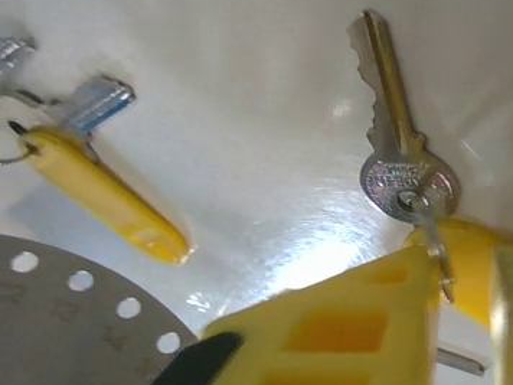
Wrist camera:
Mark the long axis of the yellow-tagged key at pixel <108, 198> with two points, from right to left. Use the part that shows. <183, 260> and <26, 132>
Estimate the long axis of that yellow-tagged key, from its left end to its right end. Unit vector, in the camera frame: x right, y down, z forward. [0.69, 0.66, 0.30]
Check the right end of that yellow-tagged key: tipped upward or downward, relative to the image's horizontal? Downward
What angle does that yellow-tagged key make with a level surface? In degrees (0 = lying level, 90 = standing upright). 3°
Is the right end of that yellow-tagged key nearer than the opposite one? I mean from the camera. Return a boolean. False
